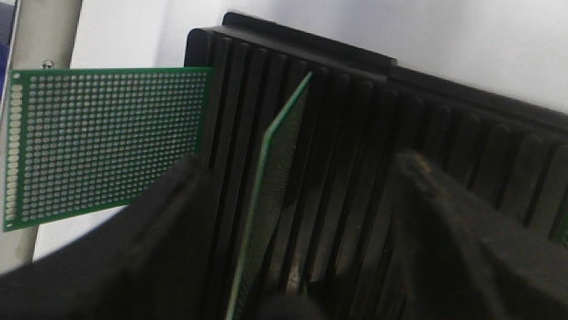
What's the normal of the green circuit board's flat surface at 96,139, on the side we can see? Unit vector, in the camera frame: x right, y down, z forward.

x=0.65, y=0.41, z=-0.64

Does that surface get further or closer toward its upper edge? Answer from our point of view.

closer

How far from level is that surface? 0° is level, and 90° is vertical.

72°

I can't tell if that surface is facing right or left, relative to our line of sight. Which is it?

right

